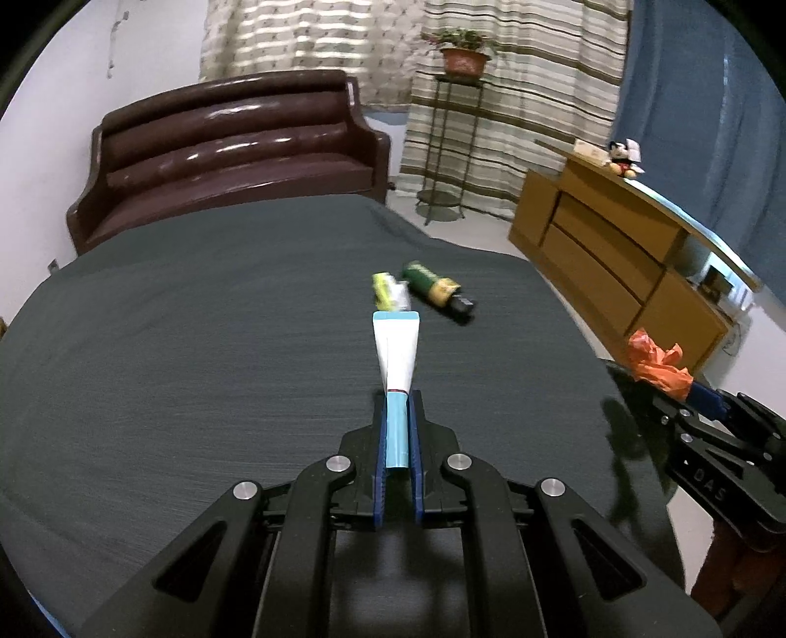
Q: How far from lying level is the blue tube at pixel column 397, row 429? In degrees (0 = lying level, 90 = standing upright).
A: 2°
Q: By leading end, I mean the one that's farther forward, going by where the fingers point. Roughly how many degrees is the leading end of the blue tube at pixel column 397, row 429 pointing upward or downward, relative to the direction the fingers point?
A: up by 30°
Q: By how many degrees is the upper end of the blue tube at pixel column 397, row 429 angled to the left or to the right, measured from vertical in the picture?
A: left by 1°
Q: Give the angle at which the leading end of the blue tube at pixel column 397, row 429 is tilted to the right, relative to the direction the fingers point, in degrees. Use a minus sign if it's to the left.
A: -1
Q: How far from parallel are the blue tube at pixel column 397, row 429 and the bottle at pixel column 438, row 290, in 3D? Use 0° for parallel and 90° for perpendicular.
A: 47°
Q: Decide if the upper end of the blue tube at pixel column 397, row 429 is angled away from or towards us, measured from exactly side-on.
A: away
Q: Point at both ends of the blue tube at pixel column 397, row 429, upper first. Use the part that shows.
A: column 397, row 391 and column 398, row 467
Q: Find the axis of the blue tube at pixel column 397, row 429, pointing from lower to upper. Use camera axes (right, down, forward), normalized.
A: [0.00, -0.68, 0.74]
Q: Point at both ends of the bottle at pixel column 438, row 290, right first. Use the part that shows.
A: column 472, row 314 and column 403, row 267
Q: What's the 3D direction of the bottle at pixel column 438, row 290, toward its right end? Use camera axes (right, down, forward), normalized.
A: [0.72, 0.57, -0.40]
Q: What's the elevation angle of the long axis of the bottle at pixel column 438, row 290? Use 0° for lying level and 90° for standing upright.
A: 6°
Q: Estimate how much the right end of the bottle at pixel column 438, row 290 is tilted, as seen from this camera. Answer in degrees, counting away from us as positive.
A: -20
